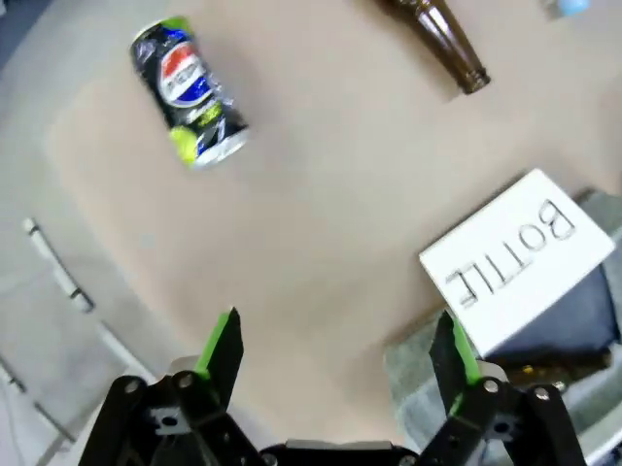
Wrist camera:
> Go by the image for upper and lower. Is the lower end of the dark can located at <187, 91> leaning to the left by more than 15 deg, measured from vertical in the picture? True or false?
False.
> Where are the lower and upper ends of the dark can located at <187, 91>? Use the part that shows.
<224, 158> and <151, 24>
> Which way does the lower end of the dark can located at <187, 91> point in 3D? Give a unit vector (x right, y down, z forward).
x=0.49, y=0.85, z=0.19
